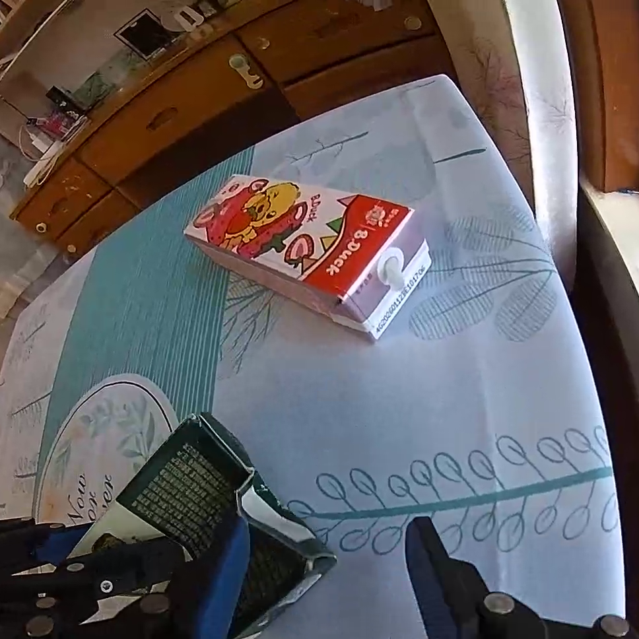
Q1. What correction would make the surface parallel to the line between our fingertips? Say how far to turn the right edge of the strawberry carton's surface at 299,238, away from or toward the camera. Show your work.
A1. Normal (right, down, forward): (-0.46, -0.47, -0.76)
Line between the fingertips: (1.00, 0.00, -0.01)
Result: turn it away from the camera by 26°

